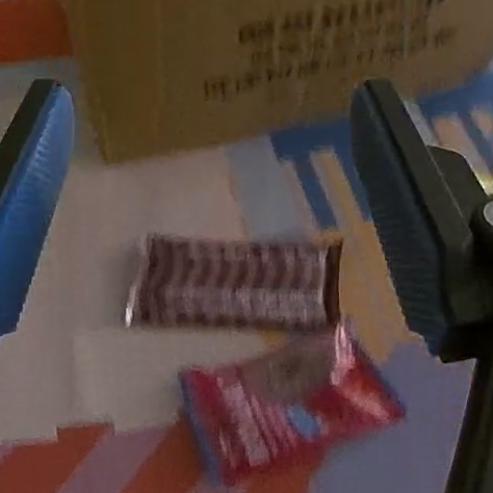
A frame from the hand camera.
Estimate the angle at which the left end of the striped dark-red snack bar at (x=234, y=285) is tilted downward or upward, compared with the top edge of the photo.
2 degrees up
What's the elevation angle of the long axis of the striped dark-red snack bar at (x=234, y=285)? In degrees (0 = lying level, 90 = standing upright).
1 degree
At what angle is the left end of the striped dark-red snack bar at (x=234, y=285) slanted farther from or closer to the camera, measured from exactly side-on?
1 degree closer
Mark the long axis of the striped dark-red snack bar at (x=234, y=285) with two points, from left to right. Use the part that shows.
(x=127, y=278) and (x=342, y=286)
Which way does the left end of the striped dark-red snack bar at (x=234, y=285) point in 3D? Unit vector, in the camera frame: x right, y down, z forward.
x=-1.00, y=-0.04, z=-0.04
